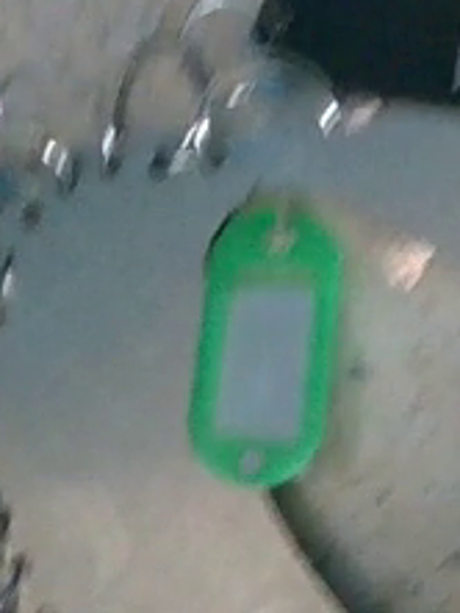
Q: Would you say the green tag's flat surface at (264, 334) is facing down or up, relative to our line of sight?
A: up
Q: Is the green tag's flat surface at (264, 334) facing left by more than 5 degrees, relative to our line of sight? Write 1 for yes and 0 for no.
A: 1
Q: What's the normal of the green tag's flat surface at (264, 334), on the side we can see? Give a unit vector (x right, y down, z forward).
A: x=-0.28, y=-0.26, z=-0.92
